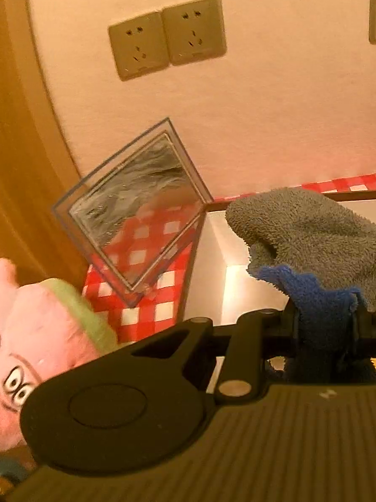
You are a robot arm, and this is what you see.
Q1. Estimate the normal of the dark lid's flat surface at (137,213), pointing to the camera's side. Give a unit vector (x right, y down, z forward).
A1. (0.59, 0.11, -0.80)

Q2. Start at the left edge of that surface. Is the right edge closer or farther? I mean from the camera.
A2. Farther.

